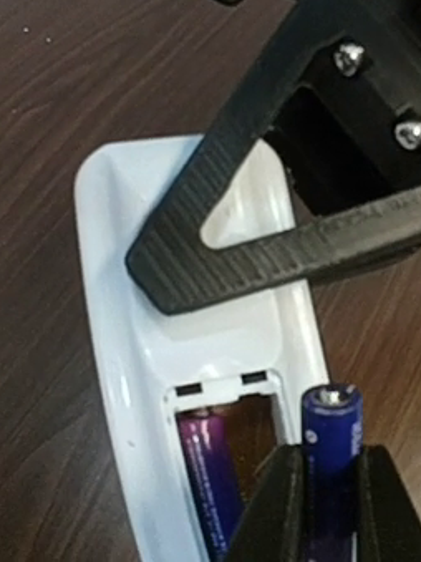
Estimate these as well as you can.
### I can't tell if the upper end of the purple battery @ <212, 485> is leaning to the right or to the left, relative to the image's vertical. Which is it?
Left.

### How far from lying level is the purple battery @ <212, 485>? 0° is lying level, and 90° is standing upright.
20°.

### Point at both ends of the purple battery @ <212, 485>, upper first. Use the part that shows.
<201, 410> and <225, 560>

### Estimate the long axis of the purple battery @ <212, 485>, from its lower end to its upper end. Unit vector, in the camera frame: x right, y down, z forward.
(-0.10, -0.98, 0.17)

